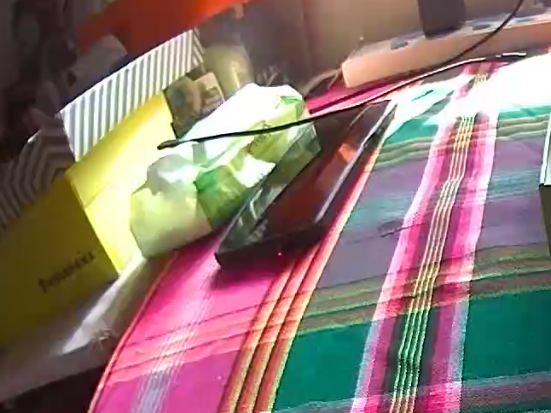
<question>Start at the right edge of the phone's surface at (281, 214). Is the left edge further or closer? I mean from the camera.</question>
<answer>Further</answer>
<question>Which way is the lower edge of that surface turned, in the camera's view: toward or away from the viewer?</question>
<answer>Toward</answer>
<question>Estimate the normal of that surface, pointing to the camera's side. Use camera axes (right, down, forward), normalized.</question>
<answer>x=-0.38, y=-0.85, z=-0.36</answer>
